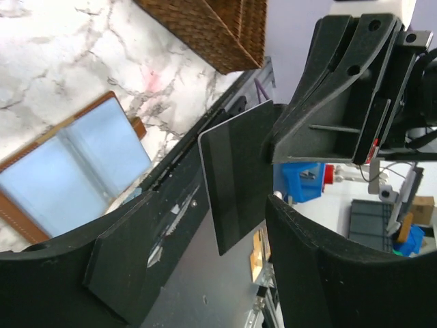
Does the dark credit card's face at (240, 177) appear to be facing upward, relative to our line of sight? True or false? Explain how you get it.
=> Normal (right, down, forward): (0.65, 0.30, -0.70)
Result: false
